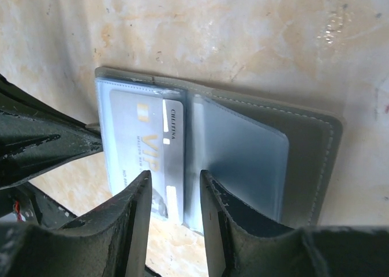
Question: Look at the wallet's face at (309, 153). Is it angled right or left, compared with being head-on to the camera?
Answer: Left.

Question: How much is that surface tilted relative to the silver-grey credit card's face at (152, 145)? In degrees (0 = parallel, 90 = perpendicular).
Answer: 4°.

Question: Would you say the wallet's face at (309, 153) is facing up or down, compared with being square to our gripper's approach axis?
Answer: Up.

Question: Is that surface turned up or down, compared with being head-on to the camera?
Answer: Down.

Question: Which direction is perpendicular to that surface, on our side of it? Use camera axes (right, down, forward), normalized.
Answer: [-0.53, 0.33, -0.78]

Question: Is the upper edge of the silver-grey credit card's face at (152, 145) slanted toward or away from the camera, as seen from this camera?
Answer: Toward.

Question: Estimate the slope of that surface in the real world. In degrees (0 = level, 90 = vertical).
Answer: 7°.

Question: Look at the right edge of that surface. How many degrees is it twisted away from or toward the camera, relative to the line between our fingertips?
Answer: Toward by 31°.

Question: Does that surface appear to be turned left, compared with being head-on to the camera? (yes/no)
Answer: Yes.

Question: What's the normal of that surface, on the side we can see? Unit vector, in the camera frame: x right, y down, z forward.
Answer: [-0.47, 0.33, -0.82]

